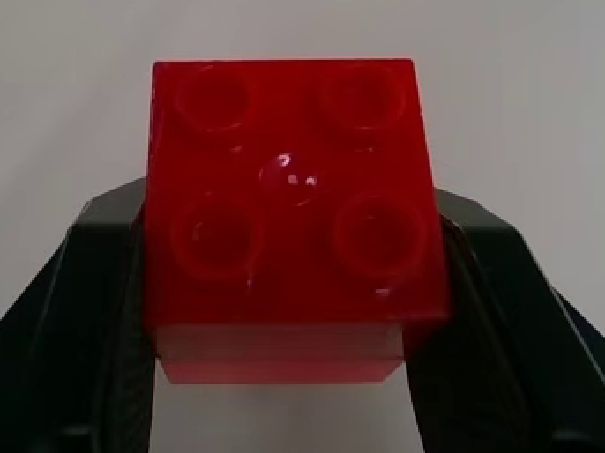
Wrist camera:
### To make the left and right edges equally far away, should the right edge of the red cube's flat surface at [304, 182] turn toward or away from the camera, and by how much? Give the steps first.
Normal (right, down, forward): [0.04, -0.30, -0.95]
Result: Turn it toward the camera by 2°

